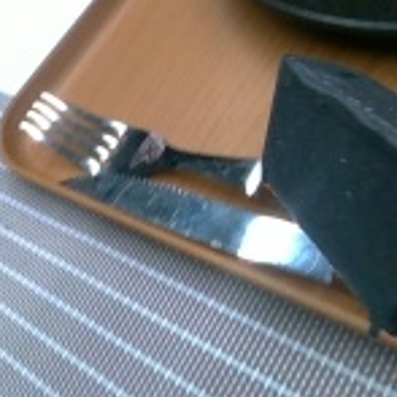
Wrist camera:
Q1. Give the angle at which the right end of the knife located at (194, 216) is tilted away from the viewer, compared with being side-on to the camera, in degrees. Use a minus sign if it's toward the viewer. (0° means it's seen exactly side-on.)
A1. -31

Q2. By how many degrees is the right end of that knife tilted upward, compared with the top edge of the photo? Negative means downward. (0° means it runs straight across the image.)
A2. -19

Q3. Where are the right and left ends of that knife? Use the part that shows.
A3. (337, 266) and (69, 173)

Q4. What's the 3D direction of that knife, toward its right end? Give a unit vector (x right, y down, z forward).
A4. (0.83, 0.26, -0.49)

